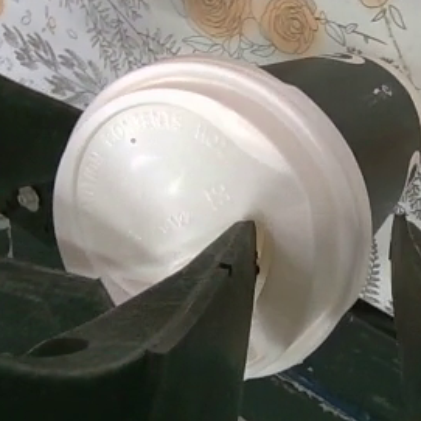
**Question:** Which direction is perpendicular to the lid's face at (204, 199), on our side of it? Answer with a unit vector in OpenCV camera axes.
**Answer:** (-0.54, 0.23, -0.81)

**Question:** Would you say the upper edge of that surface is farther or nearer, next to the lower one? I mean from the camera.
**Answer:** Nearer

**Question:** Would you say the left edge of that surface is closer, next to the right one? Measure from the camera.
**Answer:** No

